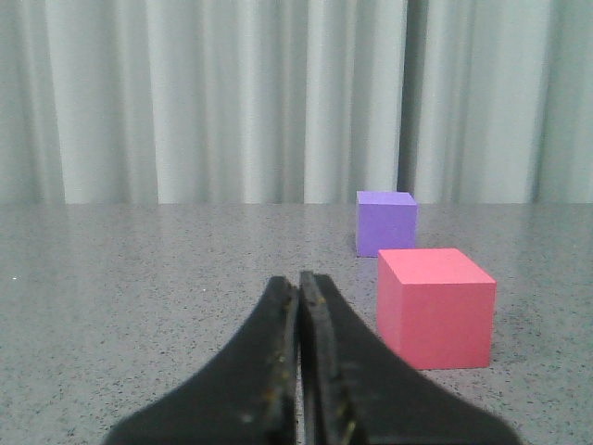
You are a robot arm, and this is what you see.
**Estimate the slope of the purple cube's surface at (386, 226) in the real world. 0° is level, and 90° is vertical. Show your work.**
Normal (right, down, forward): (-0.08, 0.30, -0.95)
Up: (0.00, -0.96, -0.29)
Result: 90 degrees

